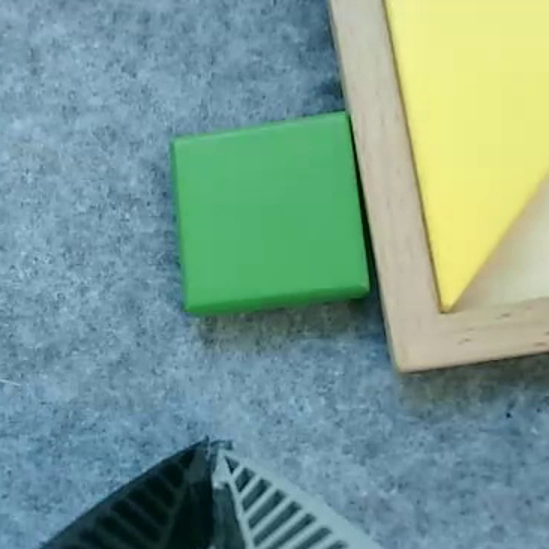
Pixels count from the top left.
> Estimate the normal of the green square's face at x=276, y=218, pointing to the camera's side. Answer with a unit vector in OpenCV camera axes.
x=-0.06, y=-0.22, z=-0.97
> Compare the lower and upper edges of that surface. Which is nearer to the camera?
Lower.
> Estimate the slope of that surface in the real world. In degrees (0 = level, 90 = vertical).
1 deg.
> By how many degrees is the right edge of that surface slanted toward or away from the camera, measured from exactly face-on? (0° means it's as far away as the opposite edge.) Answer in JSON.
{"direction": "toward", "degrees": 3}
